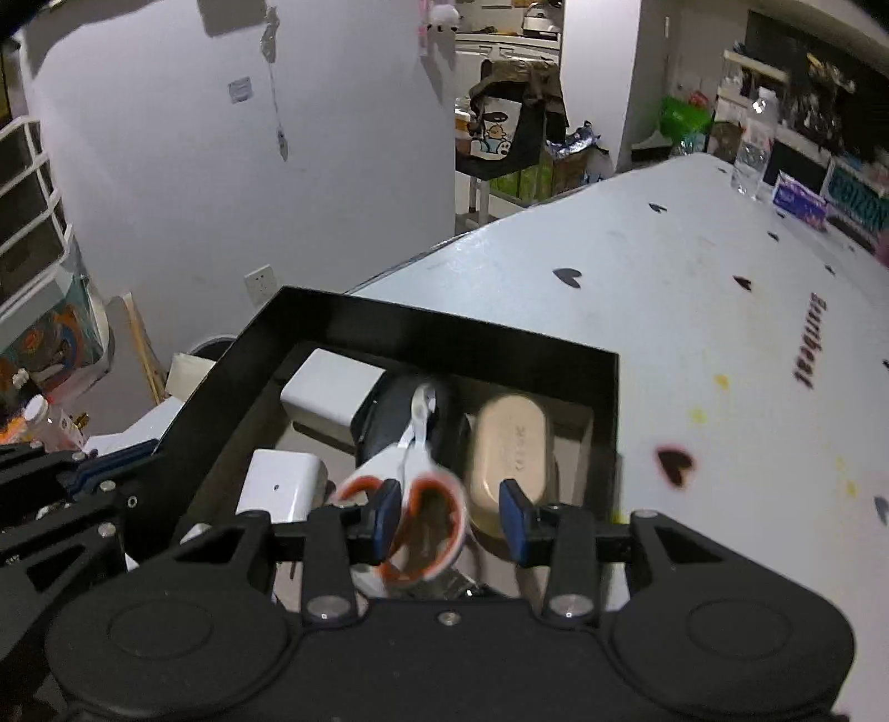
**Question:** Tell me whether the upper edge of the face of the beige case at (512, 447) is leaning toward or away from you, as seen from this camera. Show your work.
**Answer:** Normal (right, down, forward): [-0.04, -0.68, -0.73]
Result: away

